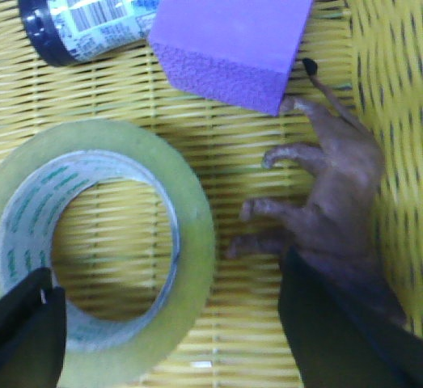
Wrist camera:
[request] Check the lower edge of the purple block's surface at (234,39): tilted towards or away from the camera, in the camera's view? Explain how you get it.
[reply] Normal (right, down, forward): [-0.08, -0.10, -0.99]
Result: towards
